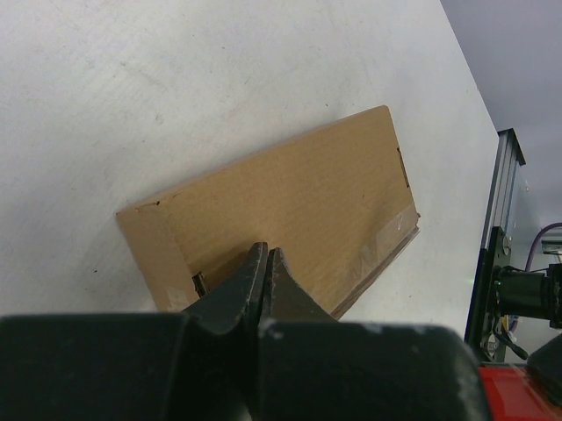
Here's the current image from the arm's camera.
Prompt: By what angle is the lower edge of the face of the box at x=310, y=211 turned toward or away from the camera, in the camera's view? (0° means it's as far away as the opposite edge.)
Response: Toward by 7°

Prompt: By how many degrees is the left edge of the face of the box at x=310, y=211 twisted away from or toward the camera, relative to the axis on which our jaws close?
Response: Toward by 44°

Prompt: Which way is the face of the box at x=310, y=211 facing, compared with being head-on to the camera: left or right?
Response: Right

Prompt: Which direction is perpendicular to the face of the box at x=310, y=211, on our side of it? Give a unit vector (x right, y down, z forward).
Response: [0.69, -0.08, -0.72]

